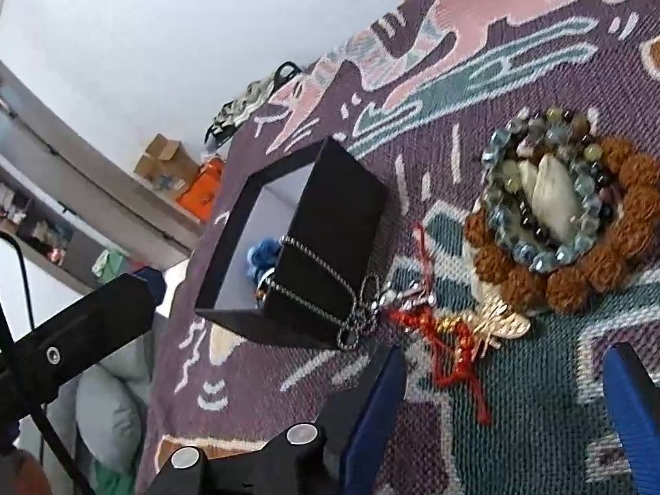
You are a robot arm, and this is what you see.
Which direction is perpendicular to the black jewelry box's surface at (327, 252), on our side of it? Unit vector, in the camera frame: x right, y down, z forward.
(0.64, -0.12, -0.76)
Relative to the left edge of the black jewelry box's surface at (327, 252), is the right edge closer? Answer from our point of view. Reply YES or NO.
NO
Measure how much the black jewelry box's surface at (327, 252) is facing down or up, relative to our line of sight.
8° up
